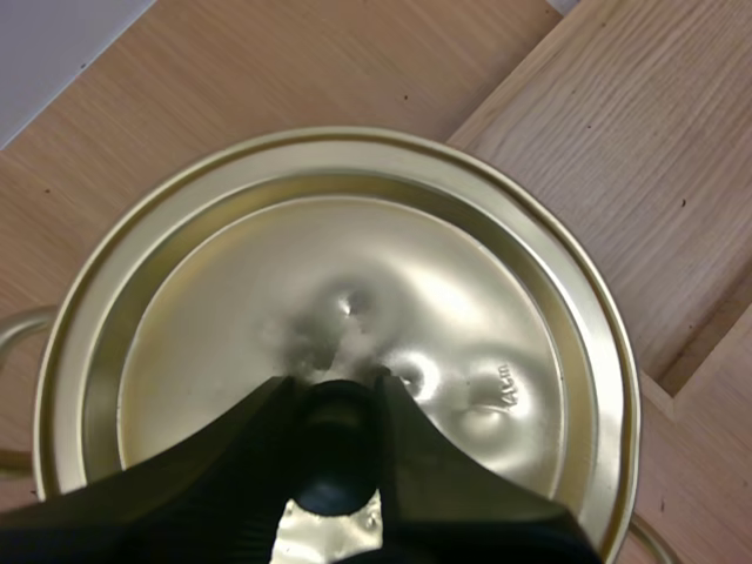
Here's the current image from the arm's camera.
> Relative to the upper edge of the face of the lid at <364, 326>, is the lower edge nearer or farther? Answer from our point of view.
farther
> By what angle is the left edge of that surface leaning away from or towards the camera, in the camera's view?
0 degrees
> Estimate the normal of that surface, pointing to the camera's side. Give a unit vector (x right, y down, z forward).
x=0.02, y=0.08, z=-1.00
